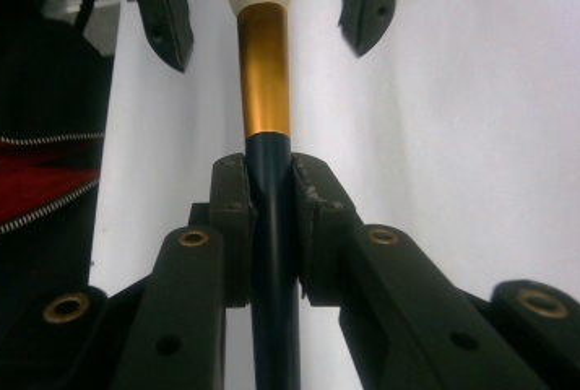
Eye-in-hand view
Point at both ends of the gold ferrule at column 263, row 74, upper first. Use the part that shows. column 258, row 3 and column 268, row 137
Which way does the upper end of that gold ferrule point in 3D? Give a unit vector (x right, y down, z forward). [-0.08, -0.97, 0.25]
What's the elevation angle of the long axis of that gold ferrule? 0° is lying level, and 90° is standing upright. 4 deg
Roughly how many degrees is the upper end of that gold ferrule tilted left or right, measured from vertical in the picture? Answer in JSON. {"direction": "left", "degrees": 4}
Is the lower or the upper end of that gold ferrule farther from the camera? The upper end
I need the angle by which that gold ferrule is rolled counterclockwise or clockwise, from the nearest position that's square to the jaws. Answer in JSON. {"direction": "counterclockwise", "degrees": 4}
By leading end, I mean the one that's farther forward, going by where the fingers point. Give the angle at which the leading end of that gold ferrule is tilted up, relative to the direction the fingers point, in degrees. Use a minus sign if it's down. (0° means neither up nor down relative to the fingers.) 57
